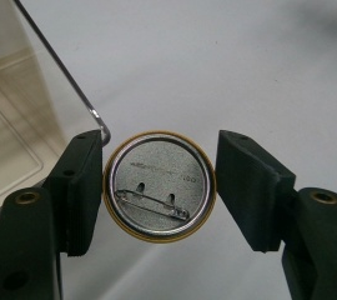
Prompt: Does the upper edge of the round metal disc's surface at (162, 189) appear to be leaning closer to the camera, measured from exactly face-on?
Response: No

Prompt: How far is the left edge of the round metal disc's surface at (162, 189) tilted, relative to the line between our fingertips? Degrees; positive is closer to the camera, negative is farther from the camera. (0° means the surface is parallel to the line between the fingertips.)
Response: 0

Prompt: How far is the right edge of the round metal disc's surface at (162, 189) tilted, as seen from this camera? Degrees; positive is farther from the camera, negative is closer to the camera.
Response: 4

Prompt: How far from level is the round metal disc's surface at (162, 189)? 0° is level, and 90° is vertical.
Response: 17°

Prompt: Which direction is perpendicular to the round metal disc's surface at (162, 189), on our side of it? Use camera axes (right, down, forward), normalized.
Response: [0.08, -0.30, -0.95]

